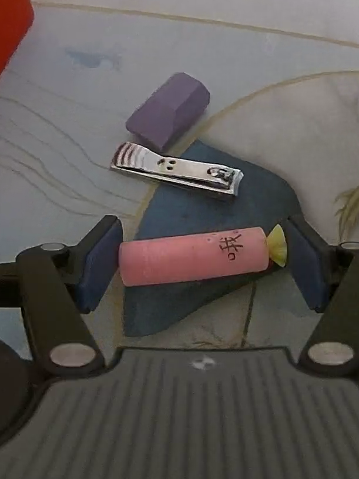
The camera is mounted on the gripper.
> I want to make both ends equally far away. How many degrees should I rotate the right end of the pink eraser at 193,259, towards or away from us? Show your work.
Ends: right 268,249; left 118,266
Axis, left to right (right, down, forward): (0.99, -0.11, 0.01)
Result: Turn it towards us by 2°.
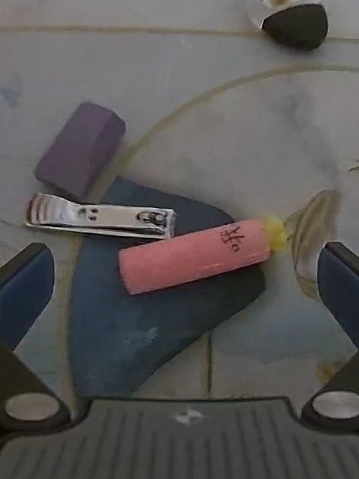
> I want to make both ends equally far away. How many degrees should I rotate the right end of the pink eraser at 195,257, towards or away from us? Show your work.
Ends: right 268,236; left 121,275
Axis, left to right (right, down, forward): (0.96, -0.25, 0.11)
Result: Turn it towards us by 8°.
